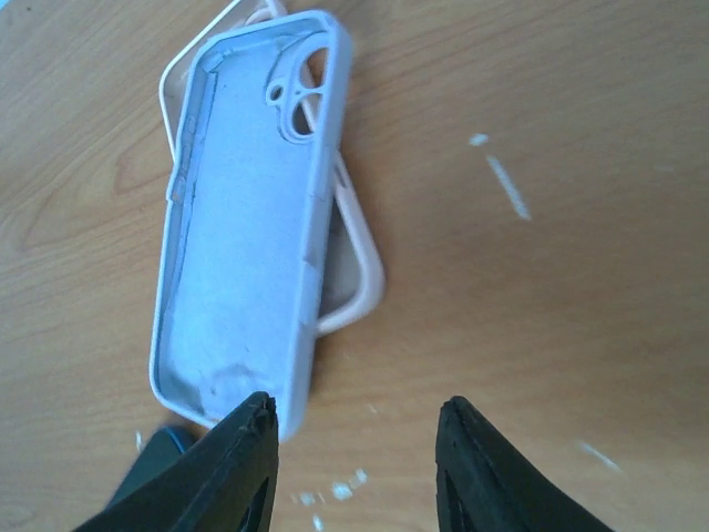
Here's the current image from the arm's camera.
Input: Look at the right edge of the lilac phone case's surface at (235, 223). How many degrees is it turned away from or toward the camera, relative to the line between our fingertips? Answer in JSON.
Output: {"direction": "toward", "degrees": 28}
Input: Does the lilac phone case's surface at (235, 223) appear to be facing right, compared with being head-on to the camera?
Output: No.
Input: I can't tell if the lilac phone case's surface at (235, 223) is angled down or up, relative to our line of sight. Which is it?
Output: Up.
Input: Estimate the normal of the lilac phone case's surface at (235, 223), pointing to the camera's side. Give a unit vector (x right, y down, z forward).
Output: (-0.49, -0.07, -0.87)
